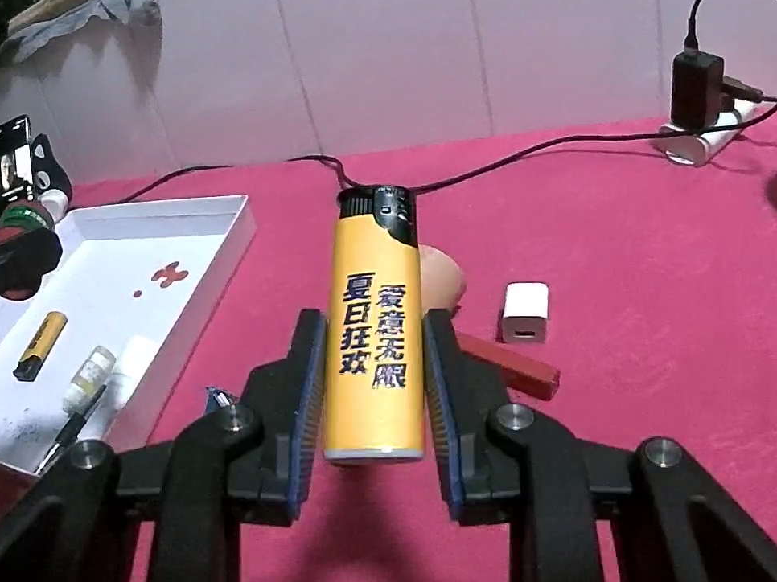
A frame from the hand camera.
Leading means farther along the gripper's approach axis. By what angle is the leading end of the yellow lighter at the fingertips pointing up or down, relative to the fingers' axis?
Up by 39 deg.

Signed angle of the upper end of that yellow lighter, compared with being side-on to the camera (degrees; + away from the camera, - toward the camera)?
22

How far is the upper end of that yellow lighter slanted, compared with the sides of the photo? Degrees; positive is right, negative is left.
1

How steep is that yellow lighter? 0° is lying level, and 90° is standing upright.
22 deg.

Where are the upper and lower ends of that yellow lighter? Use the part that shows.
(376,186) and (371,463)

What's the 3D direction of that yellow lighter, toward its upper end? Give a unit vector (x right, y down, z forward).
[0.00, -0.91, 0.42]

